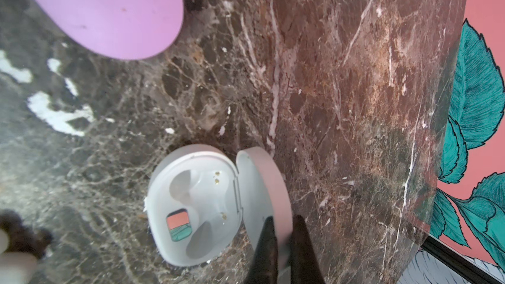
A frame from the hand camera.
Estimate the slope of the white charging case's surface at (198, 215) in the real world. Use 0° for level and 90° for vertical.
1°
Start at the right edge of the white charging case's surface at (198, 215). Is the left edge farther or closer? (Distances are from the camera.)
closer
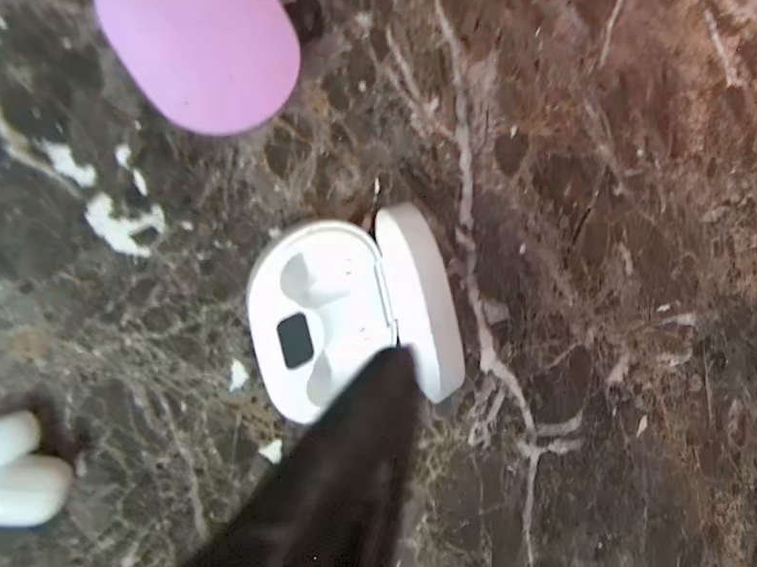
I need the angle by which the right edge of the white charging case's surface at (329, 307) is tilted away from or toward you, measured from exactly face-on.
away by 19°
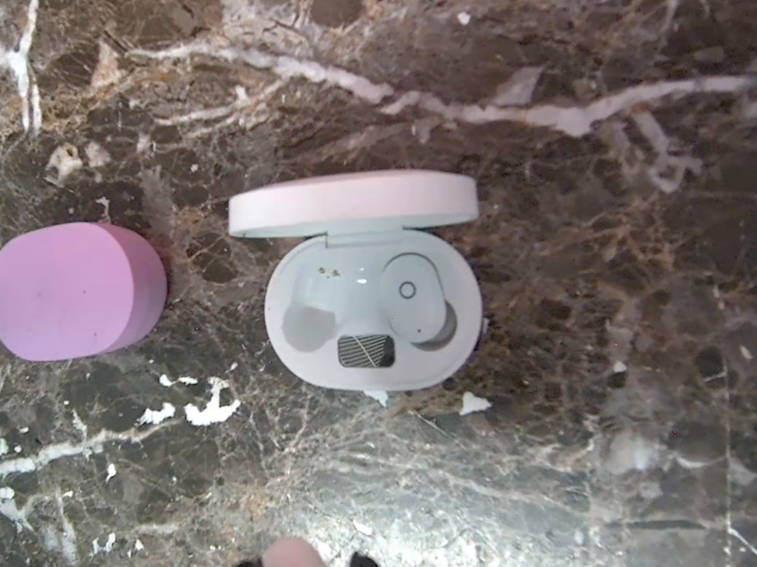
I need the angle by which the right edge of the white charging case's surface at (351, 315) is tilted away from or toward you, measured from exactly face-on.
toward by 13°
